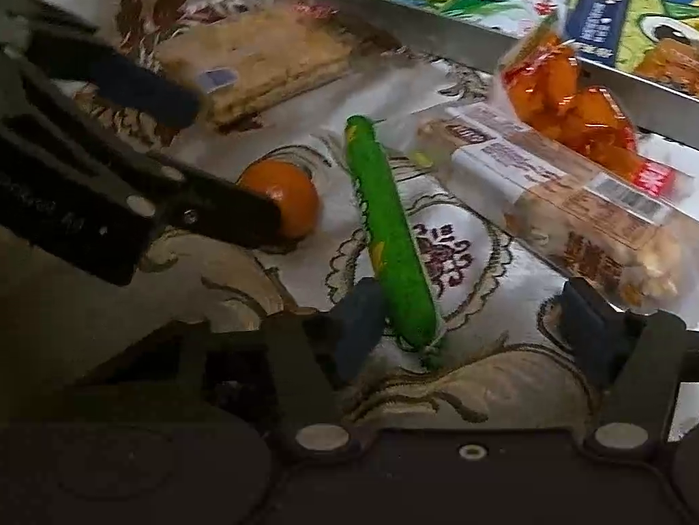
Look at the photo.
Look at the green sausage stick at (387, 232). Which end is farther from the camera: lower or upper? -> upper
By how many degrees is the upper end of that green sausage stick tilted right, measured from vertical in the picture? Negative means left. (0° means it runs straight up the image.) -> -17
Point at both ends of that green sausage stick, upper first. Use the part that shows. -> (354, 115) and (424, 348)
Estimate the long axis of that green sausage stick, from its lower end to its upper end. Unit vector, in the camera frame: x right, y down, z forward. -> [-0.15, -0.72, 0.68]
